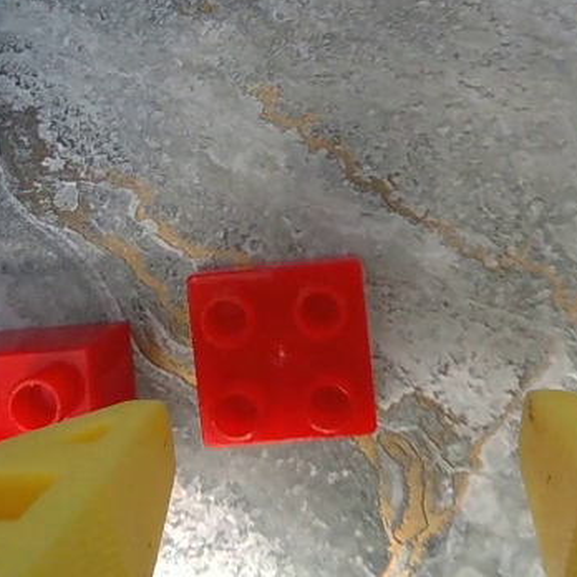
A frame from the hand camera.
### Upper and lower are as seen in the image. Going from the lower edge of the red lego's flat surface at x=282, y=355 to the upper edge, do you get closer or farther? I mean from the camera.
Closer

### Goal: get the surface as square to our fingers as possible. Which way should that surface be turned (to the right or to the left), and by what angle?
Turn it 1 deg to the right

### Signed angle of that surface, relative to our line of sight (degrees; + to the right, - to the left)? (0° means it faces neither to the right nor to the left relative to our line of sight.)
-7

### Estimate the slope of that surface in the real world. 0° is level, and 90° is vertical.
0 deg

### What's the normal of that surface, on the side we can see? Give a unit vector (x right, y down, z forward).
x=-0.10, y=0.18, z=-0.98

